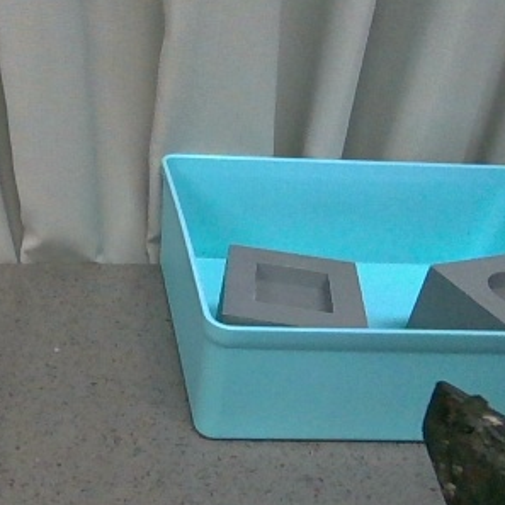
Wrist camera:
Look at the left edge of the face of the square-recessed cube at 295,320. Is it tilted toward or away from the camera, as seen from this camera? Toward
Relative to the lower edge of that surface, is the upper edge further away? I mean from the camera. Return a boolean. True
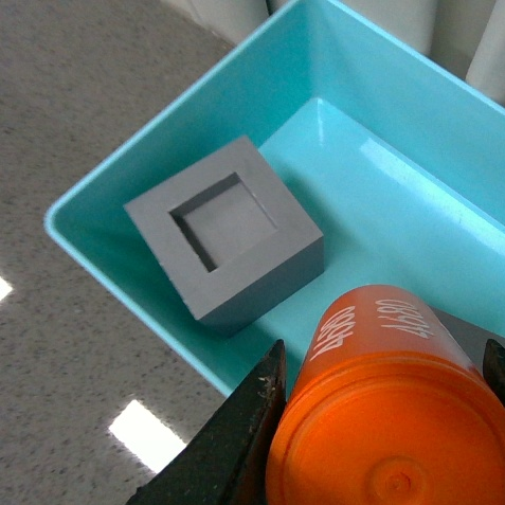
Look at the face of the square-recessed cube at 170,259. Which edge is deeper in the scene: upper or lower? Upper
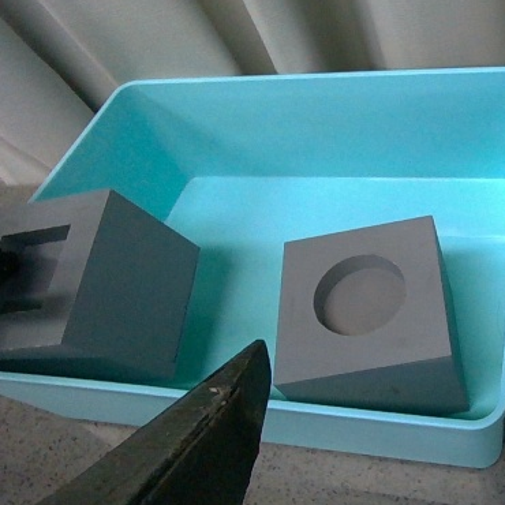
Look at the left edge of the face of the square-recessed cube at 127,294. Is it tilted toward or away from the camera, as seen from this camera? Toward
